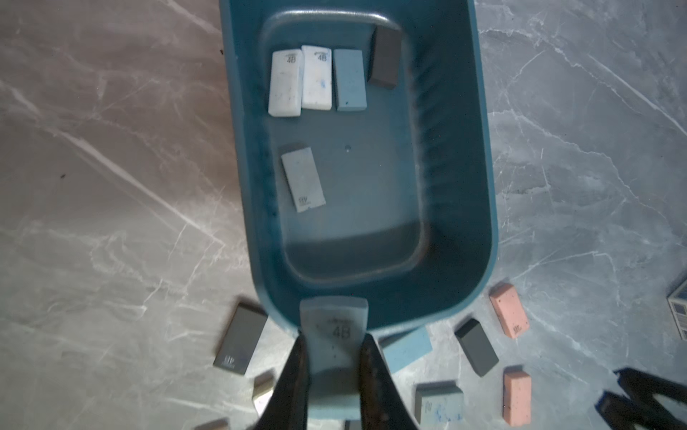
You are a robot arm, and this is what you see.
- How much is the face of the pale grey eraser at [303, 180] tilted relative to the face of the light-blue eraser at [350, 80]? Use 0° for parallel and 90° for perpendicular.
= 0°
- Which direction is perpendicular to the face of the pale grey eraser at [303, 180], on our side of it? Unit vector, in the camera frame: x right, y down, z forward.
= x=0.23, y=0.01, z=-0.97
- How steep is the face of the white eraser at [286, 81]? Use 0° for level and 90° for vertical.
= 25°
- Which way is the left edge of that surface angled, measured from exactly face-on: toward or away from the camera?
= away from the camera
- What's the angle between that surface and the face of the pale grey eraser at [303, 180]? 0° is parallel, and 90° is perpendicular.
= 24°
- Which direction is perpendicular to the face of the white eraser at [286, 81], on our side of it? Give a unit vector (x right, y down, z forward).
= x=-0.18, y=0.02, z=-0.98
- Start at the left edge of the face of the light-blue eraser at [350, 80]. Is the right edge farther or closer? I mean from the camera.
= farther
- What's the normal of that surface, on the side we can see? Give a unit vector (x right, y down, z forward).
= x=0.24, y=0.00, z=-0.97
